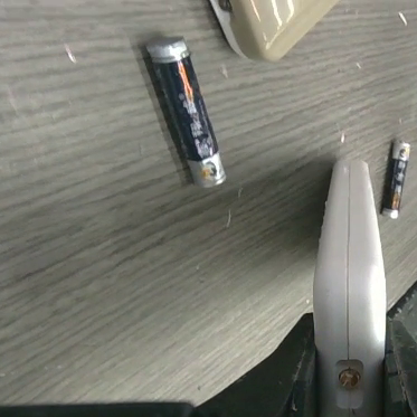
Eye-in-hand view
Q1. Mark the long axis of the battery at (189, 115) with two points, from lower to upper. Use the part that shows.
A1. (214, 186) and (162, 37)

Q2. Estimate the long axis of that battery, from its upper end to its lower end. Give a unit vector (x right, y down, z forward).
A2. [0.29, 0.84, 0.46]

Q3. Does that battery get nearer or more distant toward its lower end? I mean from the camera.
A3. More distant

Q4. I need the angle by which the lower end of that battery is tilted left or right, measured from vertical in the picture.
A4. Right by 19°

